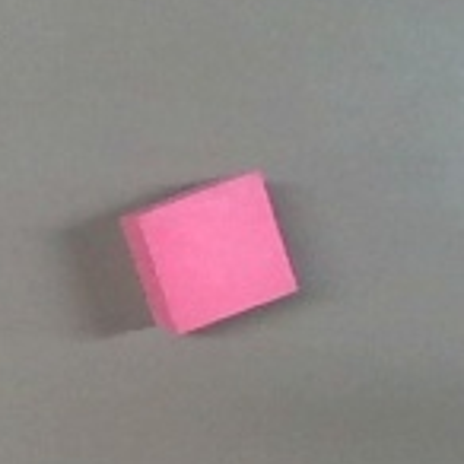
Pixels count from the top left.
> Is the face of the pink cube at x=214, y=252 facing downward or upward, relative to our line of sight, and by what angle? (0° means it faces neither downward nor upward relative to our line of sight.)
upward by 1°
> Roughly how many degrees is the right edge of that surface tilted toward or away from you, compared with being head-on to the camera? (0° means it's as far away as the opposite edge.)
away from me by 8°
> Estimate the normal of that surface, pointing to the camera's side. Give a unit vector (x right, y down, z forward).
x=0.14, y=-0.03, z=-0.99
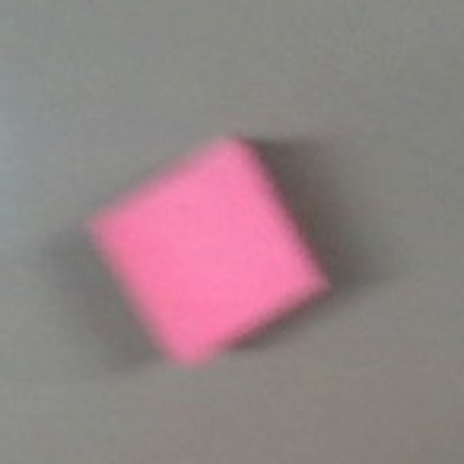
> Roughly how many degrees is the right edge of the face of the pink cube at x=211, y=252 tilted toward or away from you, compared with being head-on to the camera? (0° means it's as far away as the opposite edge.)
toward me by 8°
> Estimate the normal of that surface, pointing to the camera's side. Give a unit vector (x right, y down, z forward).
x=-0.12, y=0.03, z=-0.99
